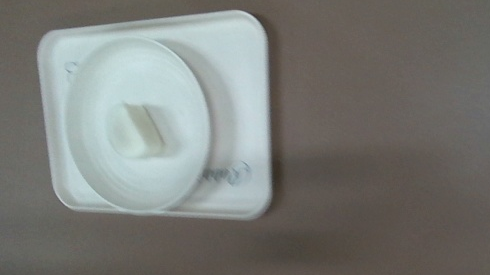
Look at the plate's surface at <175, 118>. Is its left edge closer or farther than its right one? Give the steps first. Normal (right, down, forward): (-0.46, 0.02, -0.89)
Result: Farther.
